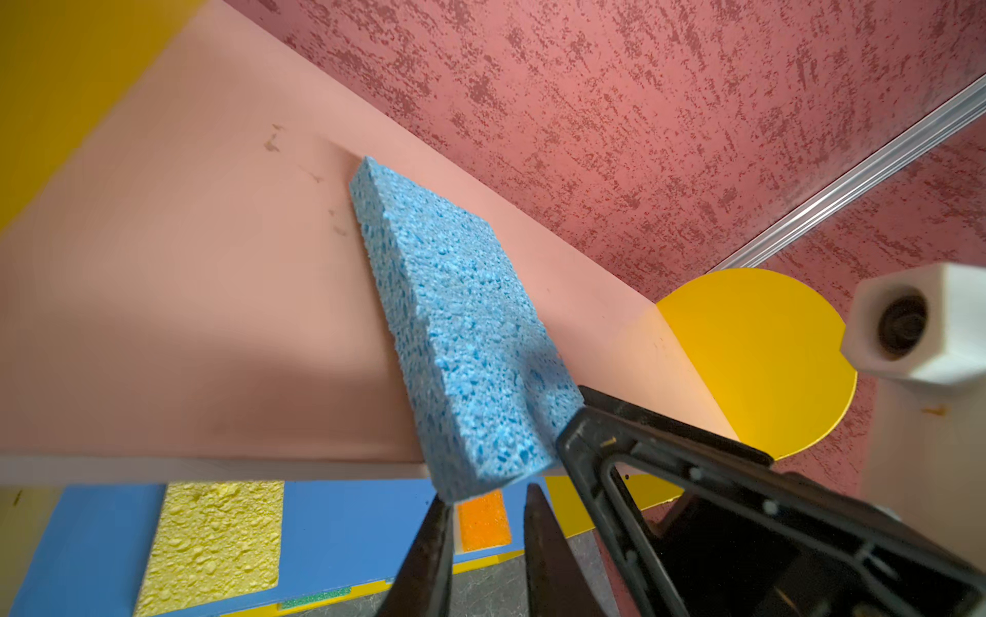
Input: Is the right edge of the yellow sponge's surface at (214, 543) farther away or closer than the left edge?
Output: Farther away
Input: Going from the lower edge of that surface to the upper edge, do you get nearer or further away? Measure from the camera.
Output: Further away
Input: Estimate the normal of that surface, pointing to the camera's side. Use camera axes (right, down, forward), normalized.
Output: (0.65, -0.56, -0.51)
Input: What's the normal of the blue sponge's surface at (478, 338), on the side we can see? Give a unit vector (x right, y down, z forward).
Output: (0.65, -0.59, -0.48)
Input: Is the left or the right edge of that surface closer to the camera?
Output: Left
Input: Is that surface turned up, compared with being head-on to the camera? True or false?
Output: True
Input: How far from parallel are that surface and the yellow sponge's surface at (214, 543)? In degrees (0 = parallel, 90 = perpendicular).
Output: 2 deg
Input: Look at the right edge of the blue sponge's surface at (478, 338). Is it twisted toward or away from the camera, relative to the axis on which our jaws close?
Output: Away
